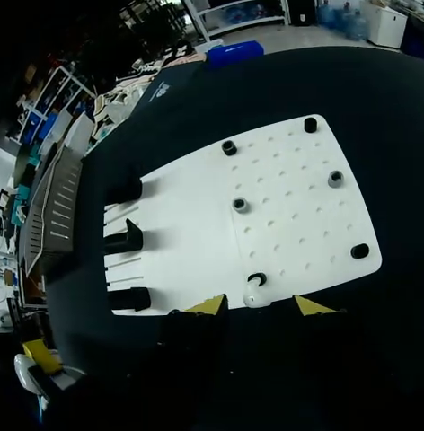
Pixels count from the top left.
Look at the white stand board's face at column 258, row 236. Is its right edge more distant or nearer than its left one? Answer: Nearer.
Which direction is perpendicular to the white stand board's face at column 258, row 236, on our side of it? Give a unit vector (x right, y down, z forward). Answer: (-0.43, -0.24, -0.87)
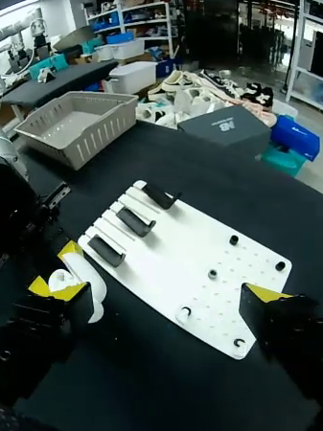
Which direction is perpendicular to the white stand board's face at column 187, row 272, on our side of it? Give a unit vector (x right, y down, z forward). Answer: (-0.11, -0.54, -0.83)
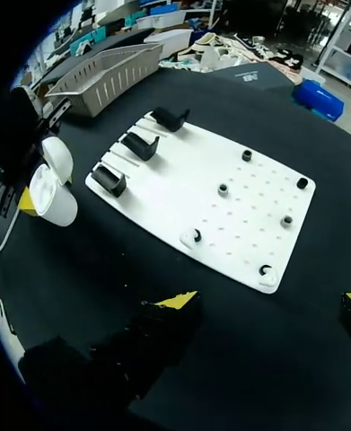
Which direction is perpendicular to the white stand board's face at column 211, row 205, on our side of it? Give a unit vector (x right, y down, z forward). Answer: (-0.22, -0.38, -0.90)
